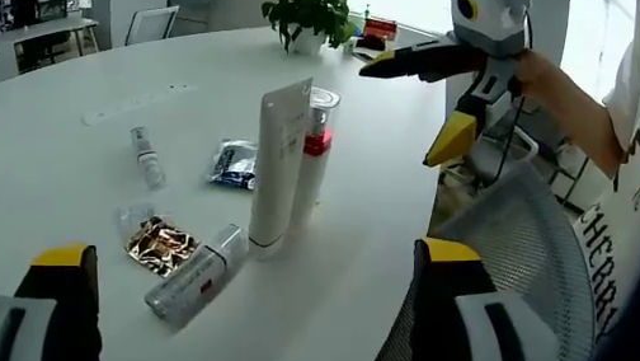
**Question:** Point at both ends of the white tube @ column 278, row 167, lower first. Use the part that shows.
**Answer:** column 264, row 258 and column 290, row 76

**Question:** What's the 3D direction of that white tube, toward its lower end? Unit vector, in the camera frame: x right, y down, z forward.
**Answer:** (-0.19, 0.79, 0.58)

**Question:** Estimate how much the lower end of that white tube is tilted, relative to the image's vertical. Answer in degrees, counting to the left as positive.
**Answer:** 8

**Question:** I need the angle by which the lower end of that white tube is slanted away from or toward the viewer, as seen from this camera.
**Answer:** 39° away

